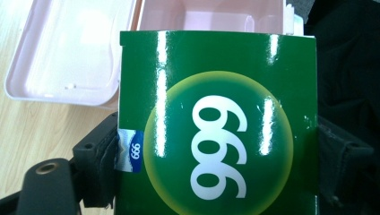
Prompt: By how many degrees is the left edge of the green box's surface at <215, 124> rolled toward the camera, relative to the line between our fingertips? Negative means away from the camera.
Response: -2

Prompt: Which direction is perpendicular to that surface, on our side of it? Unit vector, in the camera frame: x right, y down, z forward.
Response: (-0.04, -0.05, -1.00)

